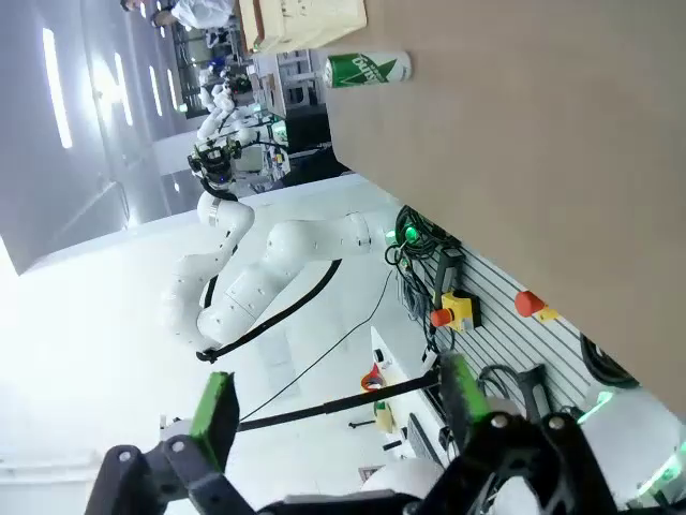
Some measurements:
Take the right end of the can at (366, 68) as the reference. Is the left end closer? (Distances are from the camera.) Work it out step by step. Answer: Ends: left (322, 71); right (410, 67)
Axis, right to left (right, down, forward): x=-0.95, y=0.21, z=-0.25
Result: yes
